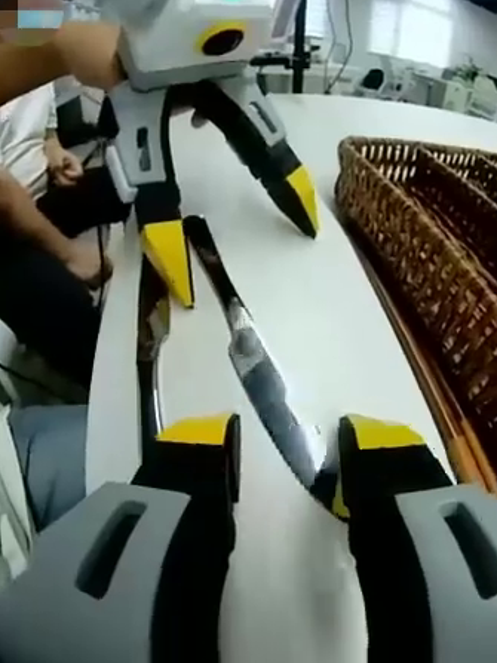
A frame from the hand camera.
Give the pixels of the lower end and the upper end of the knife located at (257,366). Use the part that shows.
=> (332,510) and (191,215)
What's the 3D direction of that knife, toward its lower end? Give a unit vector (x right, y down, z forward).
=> x=0.35, y=0.73, z=-0.58
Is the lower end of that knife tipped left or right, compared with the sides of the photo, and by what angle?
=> 26 degrees right
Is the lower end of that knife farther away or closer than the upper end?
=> Closer
